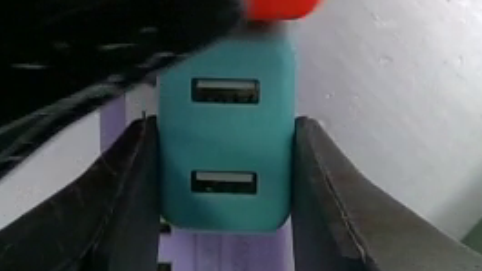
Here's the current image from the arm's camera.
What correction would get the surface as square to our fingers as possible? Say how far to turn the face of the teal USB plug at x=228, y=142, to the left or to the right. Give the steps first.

Normal (right, down, forward): (-0.10, 0.27, -0.96)
Fingers: (0.00, -0.84, 0.55)
Result: Turn it to the right by 8 degrees

